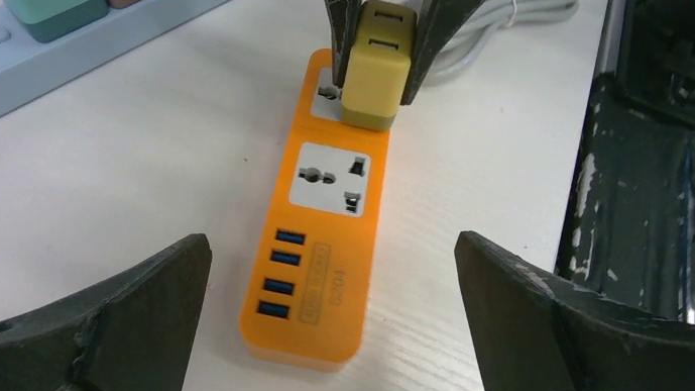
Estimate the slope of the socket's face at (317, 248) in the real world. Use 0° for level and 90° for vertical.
1°.
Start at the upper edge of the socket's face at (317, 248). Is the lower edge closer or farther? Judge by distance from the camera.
Closer.
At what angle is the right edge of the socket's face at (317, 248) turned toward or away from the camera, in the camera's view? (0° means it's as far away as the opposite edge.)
Away by 5°.
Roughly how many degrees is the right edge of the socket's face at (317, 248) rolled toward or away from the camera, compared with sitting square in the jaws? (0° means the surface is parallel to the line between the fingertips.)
Away by 7°.
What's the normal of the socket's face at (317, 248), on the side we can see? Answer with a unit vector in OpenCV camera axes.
[0.14, -0.45, -0.88]
